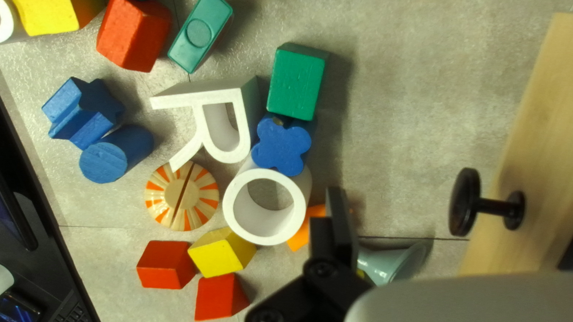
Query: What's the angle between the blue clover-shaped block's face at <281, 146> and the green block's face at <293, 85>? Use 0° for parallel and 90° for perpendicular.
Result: 1 degree.
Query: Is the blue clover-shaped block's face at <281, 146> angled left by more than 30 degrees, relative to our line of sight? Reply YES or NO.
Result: NO
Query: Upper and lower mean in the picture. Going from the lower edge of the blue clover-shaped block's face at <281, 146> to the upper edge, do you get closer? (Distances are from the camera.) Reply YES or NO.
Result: YES
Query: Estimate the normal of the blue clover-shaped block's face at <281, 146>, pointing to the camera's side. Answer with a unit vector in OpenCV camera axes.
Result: x=-0.20, y=0.40, z=-0.90
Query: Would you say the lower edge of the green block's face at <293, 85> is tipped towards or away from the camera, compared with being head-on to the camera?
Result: Away.
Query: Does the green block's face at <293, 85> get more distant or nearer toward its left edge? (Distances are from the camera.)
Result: More distant.
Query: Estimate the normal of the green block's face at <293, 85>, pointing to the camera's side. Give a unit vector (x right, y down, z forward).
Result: x=-0.20, y=0.38, z=-0.90
